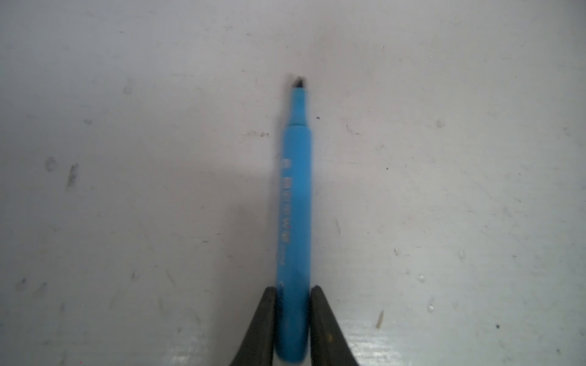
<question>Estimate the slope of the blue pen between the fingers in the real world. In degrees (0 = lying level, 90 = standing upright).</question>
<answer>4°</answer>
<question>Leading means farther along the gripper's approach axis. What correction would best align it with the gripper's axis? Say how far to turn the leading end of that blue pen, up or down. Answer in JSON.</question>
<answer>{"turn": "down", "degrees": 53}</answer>
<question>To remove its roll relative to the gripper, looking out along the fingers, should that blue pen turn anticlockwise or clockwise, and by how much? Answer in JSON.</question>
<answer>{"turn": "anticlockwise", "degrees": 2}</answer>
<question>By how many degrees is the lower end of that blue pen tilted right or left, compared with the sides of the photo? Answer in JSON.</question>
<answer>{"direction": "left", "degrees": 1}</answer>
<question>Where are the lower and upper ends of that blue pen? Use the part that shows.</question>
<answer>column 292, row 362 and column 297, row 78</answer>
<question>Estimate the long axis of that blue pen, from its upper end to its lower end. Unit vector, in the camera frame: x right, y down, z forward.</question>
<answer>x=-0.02, y=0.99, z=-0.17</answer>
